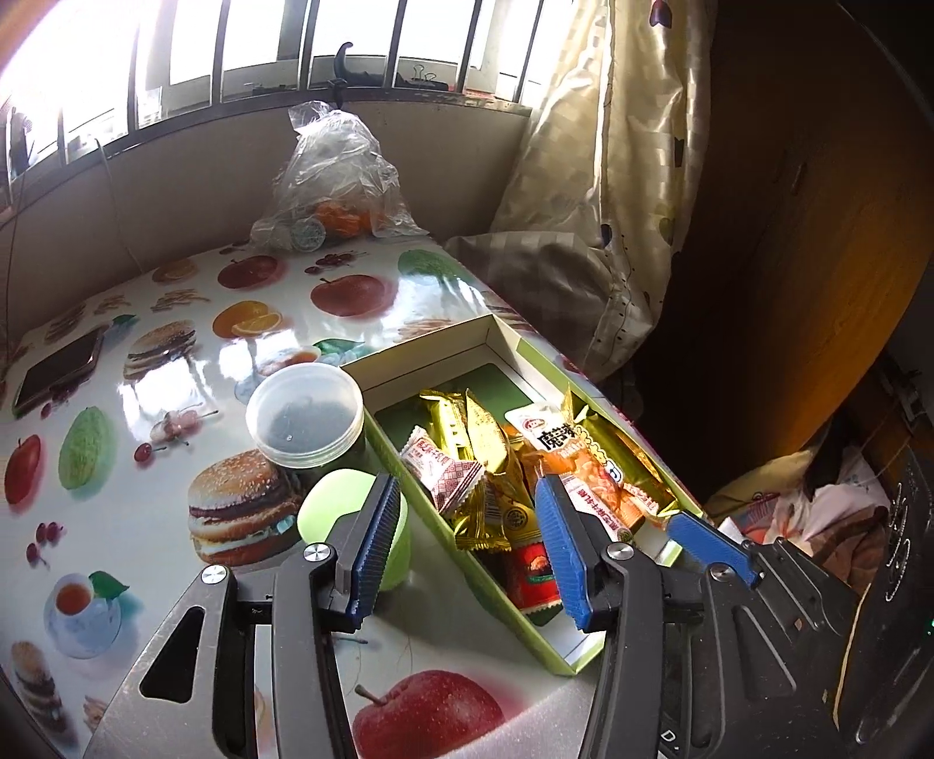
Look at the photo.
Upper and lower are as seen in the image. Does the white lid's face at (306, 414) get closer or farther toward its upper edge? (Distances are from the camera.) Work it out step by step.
Normal (right, down, forward): [0.18, -0.67, -0.72]
Result: Farther
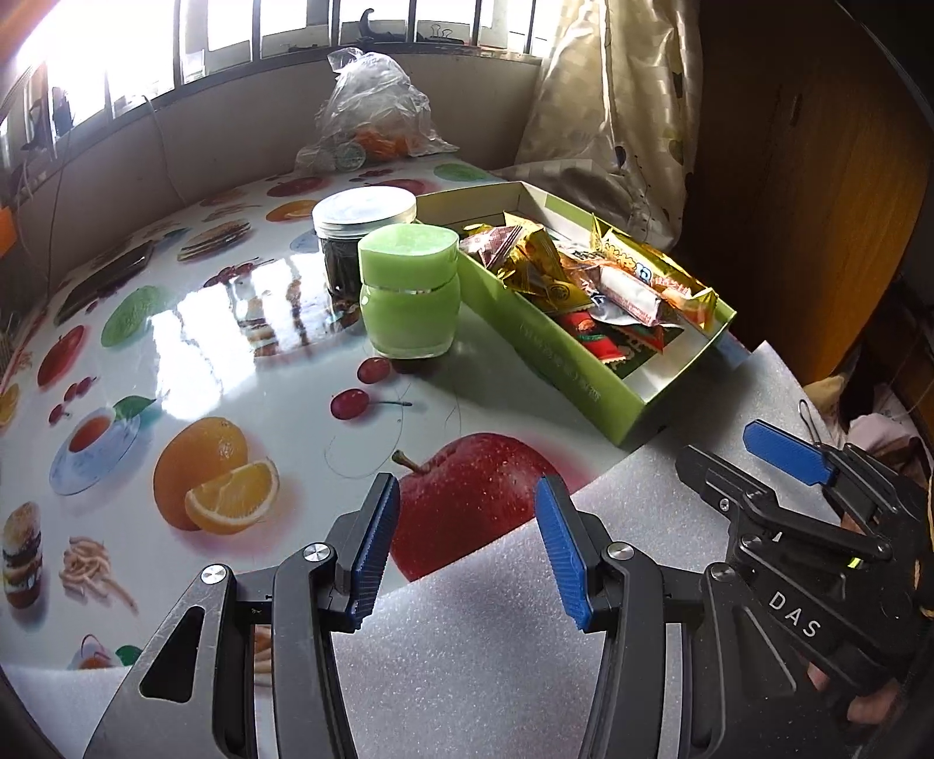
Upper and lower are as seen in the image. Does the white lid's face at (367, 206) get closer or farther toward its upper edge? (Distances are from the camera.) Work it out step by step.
Normal (right, down, forward): [0.08, -0.62, -0.78]
Result: Farther
